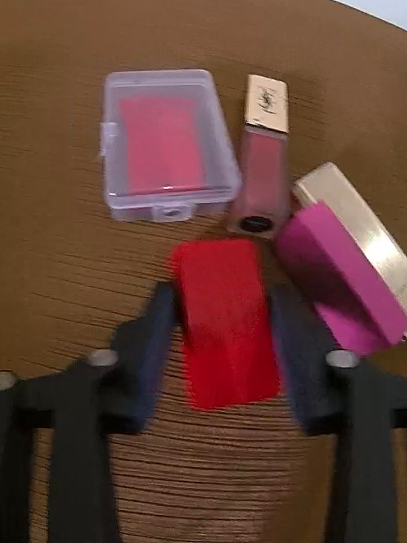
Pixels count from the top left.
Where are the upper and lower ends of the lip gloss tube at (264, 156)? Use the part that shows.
(268, 75) and (259, 237)

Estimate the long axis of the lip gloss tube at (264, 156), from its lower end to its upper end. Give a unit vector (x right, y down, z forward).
x=0.13, y=-0.96, z=0.25

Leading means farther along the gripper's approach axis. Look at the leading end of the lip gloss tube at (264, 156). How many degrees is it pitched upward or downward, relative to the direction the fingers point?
47° upward

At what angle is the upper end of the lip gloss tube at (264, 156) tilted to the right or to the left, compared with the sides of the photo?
3° to the right

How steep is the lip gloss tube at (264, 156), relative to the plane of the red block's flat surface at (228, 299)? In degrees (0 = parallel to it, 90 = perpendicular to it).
0°

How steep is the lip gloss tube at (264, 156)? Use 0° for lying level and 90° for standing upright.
3°

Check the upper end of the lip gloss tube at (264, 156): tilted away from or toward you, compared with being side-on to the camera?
away from me

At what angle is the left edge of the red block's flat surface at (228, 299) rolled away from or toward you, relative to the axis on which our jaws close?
8° toward me

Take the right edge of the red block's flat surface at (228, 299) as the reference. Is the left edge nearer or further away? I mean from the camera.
nearer

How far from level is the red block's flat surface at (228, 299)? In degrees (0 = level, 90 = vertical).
4°

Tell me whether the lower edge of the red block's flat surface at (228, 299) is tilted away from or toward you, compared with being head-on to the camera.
toward me

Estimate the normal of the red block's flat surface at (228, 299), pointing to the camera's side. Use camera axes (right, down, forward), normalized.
x=0.11, y=-0.24, z=-0.97

